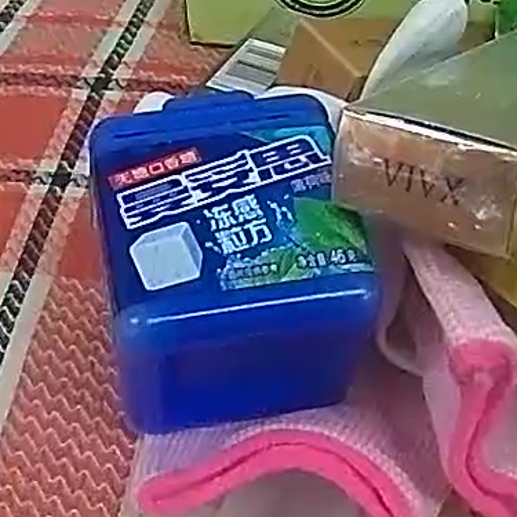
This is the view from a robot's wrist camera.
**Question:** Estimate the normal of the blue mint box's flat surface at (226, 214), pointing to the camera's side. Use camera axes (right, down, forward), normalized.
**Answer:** [0.07, -0.50, -0.86]

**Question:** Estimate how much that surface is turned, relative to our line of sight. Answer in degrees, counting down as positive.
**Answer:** -33

